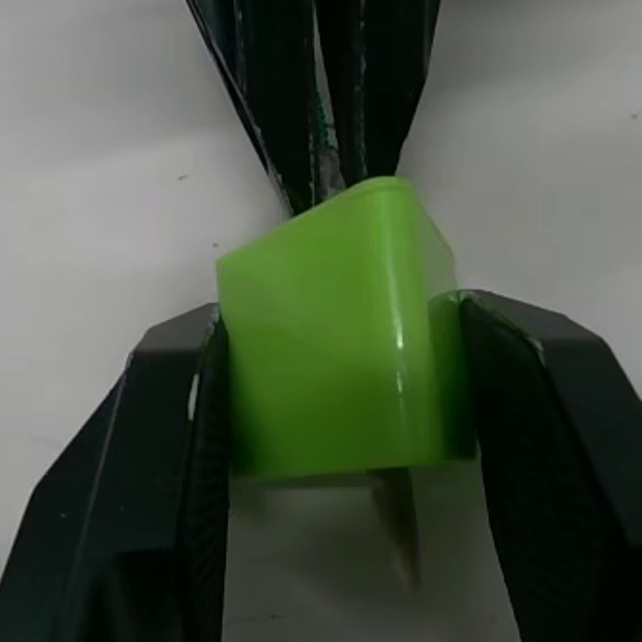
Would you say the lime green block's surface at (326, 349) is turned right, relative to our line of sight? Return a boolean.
false
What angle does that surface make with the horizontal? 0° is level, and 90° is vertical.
43°
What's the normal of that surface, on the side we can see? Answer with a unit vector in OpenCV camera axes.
[-0.62, -0.11, -0.77]
